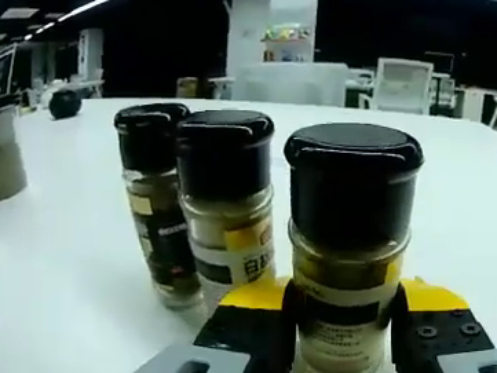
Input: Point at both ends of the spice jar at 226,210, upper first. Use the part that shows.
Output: 226,110 and 236,310
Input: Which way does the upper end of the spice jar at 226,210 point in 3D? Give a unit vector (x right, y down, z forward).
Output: [0.01, -0.94, -0.35]
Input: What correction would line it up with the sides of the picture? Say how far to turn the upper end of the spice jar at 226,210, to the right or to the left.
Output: turn it 3° right
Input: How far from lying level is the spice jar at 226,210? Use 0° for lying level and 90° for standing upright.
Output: 86°
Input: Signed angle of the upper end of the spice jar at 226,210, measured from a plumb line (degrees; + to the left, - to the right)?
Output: -3
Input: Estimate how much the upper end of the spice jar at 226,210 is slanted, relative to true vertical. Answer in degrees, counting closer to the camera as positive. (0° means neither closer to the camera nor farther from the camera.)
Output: -3
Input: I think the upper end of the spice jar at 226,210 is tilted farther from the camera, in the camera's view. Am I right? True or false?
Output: false
